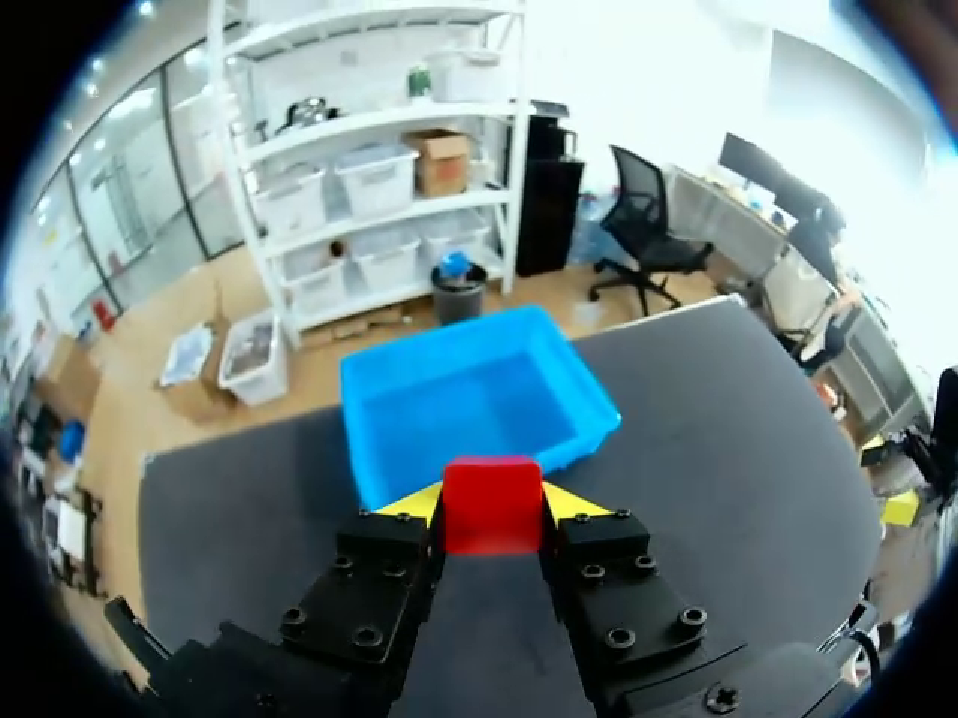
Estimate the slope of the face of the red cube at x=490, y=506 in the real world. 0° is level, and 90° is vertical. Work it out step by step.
Normal (right, down, forward): (-0.05, -0.18, -0.98)
Up: (0.02, -0.66, -0.75)
Result: 31 degrees
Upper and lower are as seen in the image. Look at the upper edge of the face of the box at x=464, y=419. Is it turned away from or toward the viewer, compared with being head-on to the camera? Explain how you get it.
Normal (right, down, forward): (0.02, -0.63, -0.77)
Result: away
